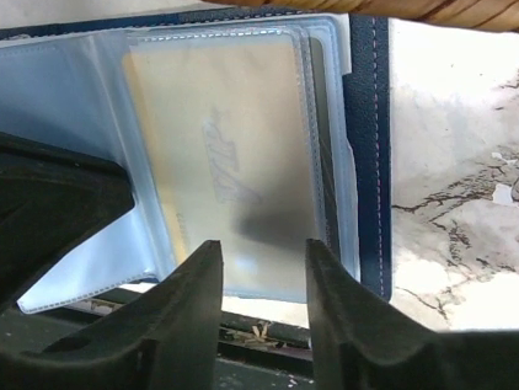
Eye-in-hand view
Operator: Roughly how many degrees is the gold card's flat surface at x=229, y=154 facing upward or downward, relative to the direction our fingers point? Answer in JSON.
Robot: {"direction": "up", "degrees": 20}
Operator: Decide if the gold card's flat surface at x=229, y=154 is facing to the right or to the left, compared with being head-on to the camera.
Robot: Left
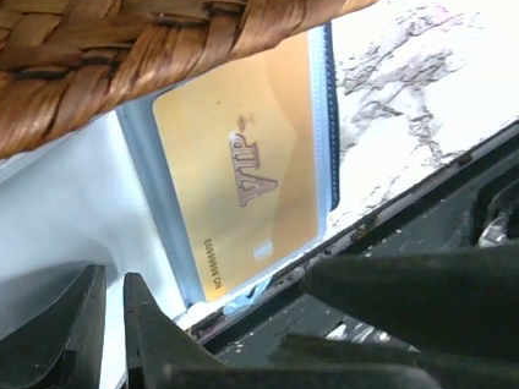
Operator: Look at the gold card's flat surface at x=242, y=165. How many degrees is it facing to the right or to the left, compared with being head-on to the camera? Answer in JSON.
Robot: {"direction": "right", "degrees": 41}
